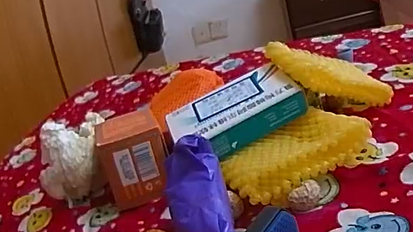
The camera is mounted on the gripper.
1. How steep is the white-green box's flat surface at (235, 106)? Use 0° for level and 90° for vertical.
11°
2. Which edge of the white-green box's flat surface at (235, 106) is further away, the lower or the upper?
upper
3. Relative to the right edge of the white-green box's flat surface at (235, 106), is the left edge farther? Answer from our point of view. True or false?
true
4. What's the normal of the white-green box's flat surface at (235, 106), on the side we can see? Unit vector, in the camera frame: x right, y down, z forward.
[-0.36, -0.79, -0.50]
